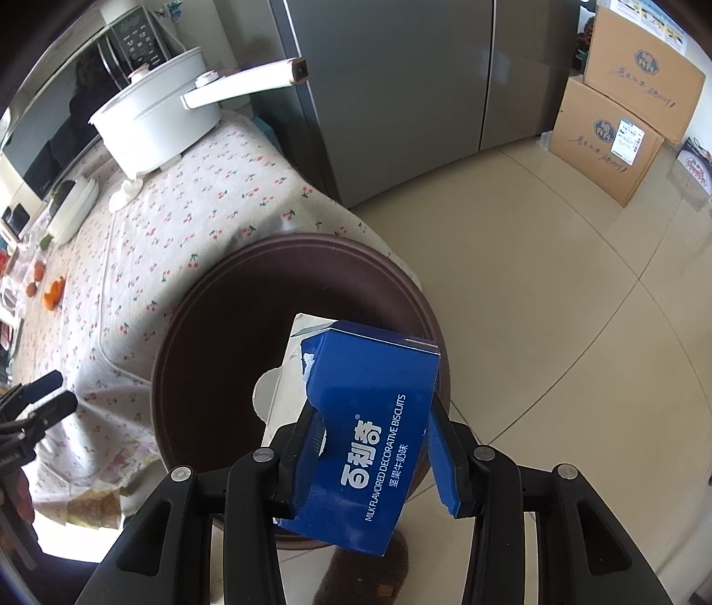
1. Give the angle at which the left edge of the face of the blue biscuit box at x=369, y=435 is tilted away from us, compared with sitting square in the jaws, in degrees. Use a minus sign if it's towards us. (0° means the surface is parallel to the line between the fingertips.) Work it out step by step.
Normal (right, down, forward): [-0.07, -0.38, -0.92]
Line between the fingertips: [1.00, 0.00, -0.06]
Result: 1
